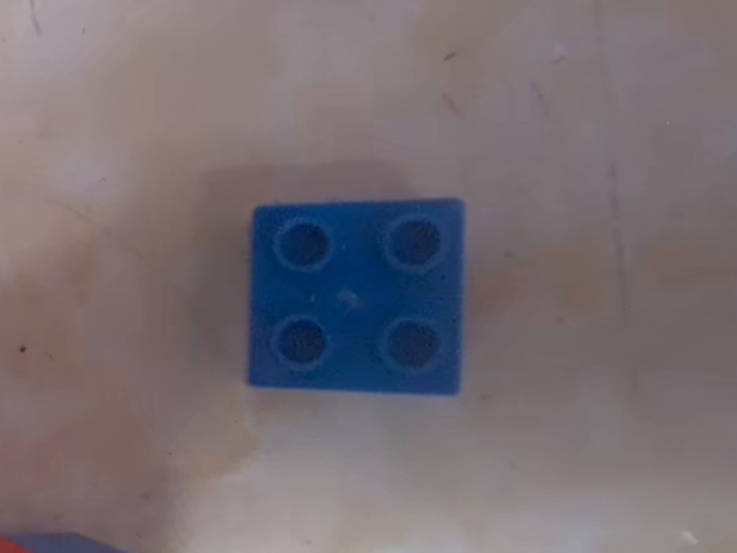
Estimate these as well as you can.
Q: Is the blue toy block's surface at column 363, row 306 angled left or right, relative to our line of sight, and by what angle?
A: Right by 6°.
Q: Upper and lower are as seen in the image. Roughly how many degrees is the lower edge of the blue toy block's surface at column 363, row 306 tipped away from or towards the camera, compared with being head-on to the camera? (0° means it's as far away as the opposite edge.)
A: Towards by 3°.
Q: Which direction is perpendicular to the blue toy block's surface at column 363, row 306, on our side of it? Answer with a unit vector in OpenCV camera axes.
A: x=0.11, y=-0.07, z=-0.99
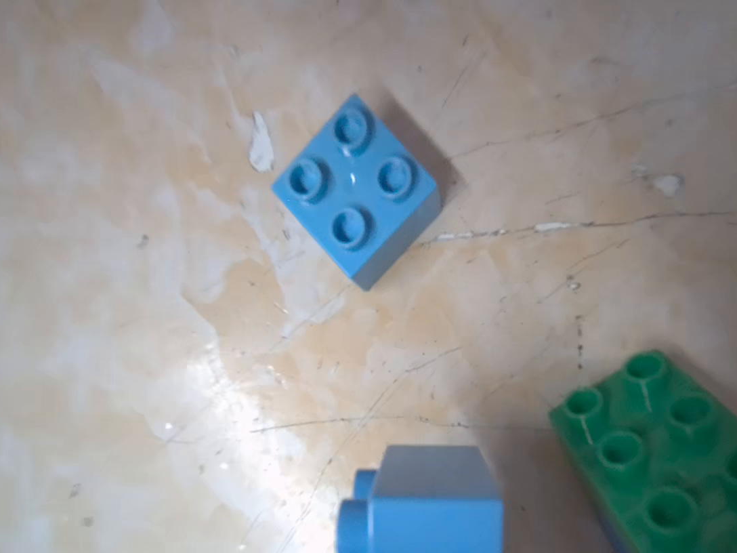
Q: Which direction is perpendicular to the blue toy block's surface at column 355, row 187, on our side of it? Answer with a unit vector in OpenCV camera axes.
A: x=-0.18, y=-0.20, z=-0.96
